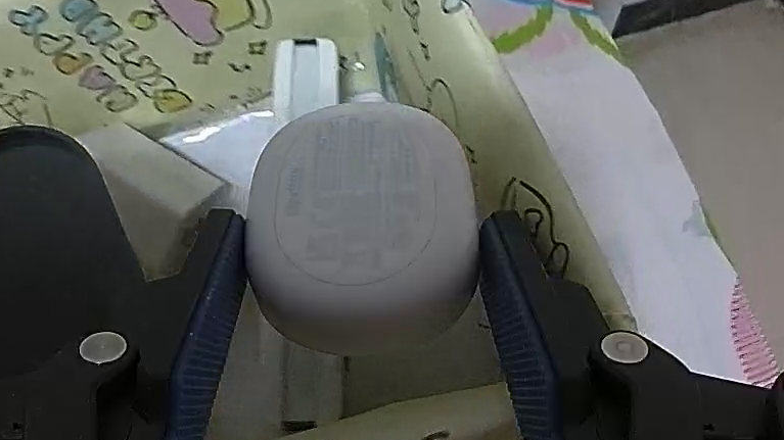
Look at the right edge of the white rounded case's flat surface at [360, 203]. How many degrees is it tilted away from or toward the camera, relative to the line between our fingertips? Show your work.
Normal (right, down, forward): [-0.02, -0.46, -0.89]
Line between the fingertips: [1.00, 0.00, 0.05]
Result: Toward the camera by 4 degrees
